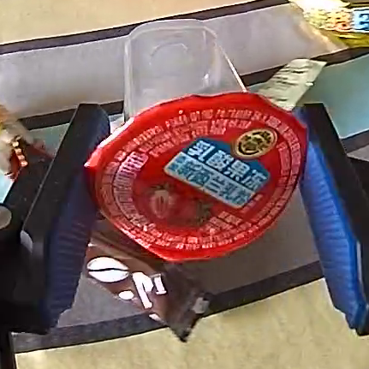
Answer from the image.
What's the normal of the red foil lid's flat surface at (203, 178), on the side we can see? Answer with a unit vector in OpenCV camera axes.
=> [0.16, 0.64, -0.75]
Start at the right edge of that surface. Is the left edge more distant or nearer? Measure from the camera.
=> nearer
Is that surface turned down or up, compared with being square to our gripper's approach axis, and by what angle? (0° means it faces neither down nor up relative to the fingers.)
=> down by 3 degrees
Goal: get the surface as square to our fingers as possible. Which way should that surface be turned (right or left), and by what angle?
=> turn it left by 10 degrees
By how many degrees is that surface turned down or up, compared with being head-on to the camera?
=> down by 40 degrees
